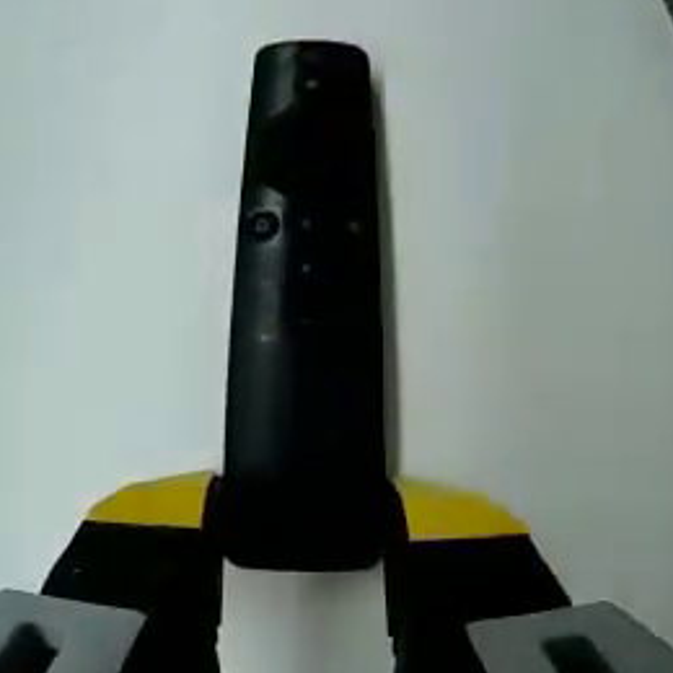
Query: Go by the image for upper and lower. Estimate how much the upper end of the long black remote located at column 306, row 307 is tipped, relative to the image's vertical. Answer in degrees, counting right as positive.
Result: 0
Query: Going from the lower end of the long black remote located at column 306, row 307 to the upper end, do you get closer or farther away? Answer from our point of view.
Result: Farther away.
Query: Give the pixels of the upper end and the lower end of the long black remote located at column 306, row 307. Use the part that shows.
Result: column 307, row 42 and column 306, row 569
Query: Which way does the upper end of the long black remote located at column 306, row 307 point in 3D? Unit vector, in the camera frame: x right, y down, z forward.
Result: [-0.02, -0.98, 0.22]
